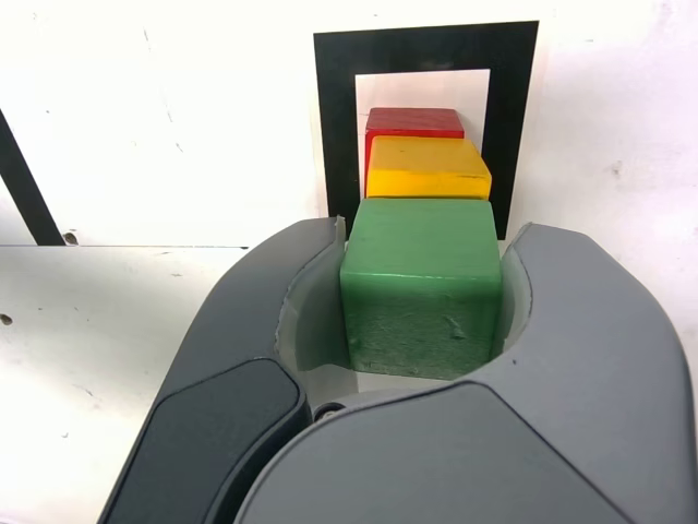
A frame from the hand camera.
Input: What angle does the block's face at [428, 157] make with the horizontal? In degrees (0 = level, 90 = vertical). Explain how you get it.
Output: Normal (right, down, forward): x=0.00, y=-0.83, z=-0.55
Up: x=-0.09, y=0.53, z=-0.85
Result: 89°.
